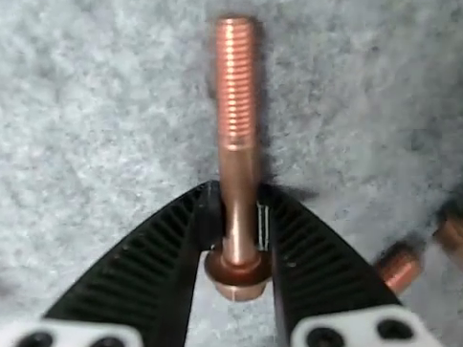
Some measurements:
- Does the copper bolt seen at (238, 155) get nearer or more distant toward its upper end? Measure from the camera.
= Nearer
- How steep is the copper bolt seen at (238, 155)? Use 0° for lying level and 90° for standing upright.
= 10°
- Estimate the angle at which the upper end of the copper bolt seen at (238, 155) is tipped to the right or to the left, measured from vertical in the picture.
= To the left by 1°
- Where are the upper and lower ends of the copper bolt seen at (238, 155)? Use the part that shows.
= (235, 17) and (241, 300)
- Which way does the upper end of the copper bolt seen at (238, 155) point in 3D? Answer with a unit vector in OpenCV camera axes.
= x=-0.03, y=-0.92, z=-0.40
